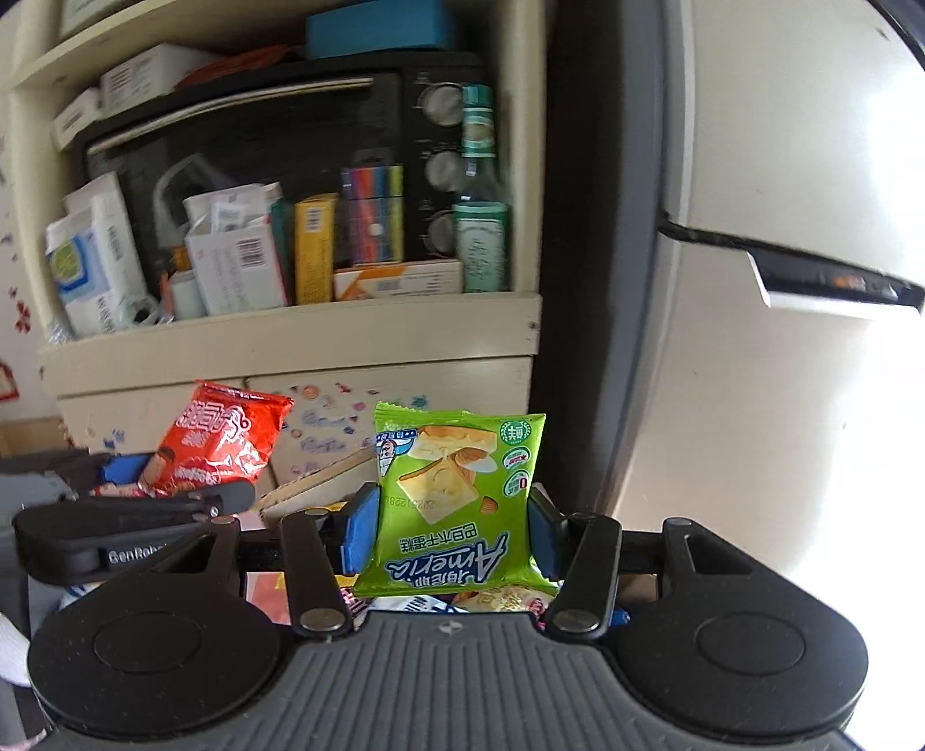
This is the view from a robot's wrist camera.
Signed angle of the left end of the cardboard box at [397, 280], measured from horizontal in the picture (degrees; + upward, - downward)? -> -4
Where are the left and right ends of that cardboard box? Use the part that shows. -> [333, 286] and [462, 276]
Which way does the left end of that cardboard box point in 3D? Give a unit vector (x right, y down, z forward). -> [-0.97, 0.10, -0.22]
